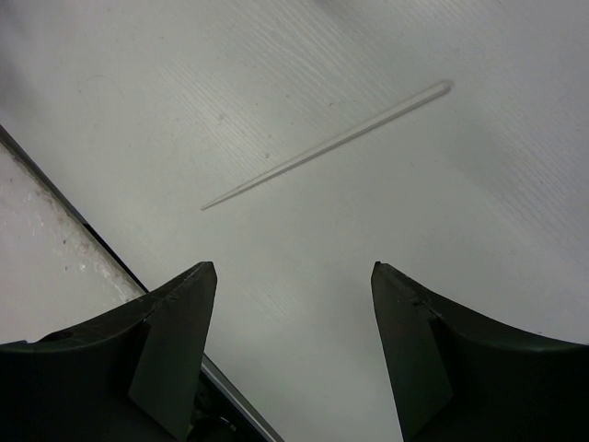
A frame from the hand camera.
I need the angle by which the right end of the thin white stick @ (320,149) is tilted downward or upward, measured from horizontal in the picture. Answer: up by 27°
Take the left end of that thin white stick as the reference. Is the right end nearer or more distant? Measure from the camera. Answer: nearer
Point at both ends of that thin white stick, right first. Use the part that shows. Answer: (452,84) and (201,209)
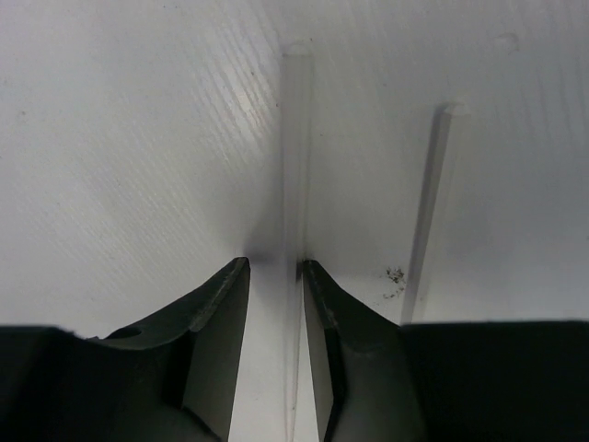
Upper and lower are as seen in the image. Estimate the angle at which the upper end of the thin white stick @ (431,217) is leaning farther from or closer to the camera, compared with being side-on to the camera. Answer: closer by 32°
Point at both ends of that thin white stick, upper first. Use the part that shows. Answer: (455,103) and (408,324)
